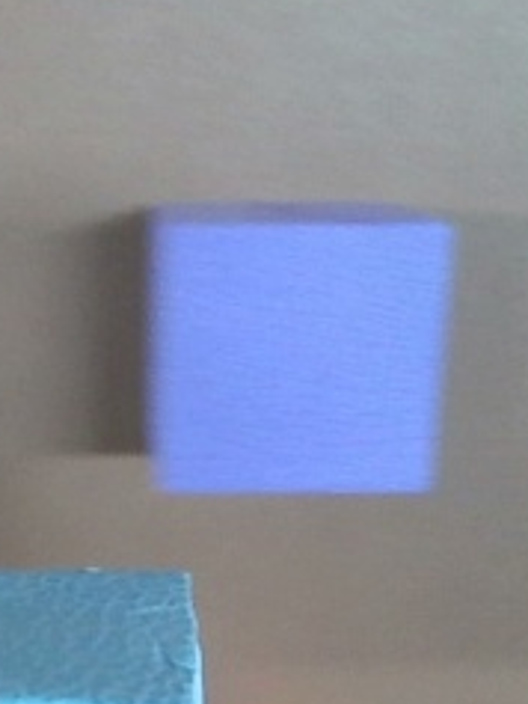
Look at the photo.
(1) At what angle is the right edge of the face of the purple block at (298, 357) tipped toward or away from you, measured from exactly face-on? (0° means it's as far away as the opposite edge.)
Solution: away by 11 deg
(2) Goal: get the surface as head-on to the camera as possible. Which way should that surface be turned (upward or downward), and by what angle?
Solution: turn it up by 11 deg
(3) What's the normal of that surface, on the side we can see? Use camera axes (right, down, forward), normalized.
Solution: [0.16, 0.18, -0.97]
